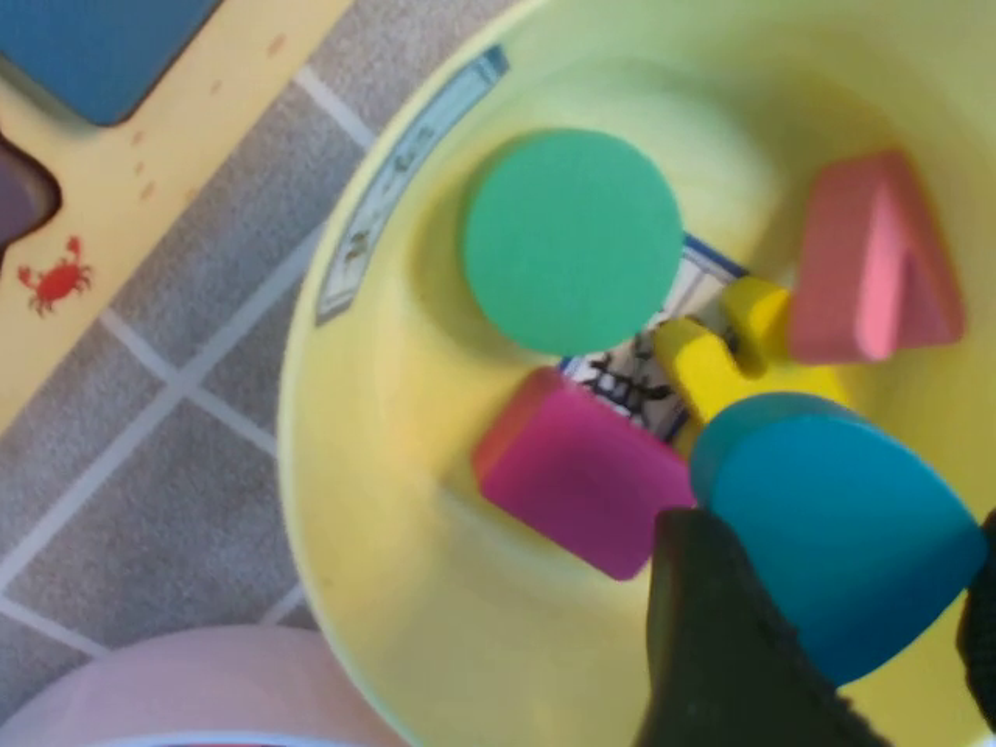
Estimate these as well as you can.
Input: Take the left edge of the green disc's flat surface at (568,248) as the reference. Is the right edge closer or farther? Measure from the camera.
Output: Farther
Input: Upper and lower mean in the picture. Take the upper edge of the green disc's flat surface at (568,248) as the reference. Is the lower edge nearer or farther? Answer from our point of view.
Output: Farther
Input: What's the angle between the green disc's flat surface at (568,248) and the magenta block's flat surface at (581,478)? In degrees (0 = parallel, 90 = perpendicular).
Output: 0°
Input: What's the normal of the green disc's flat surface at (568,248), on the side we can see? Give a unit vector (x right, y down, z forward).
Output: [0.09, 0.27, -0.96]
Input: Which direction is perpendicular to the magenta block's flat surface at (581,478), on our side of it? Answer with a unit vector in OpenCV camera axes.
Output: [0.09, 0.27, -0.96]
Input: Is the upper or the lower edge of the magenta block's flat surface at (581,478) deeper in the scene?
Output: The lower edge
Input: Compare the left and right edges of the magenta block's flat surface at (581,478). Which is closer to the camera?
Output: The left edge
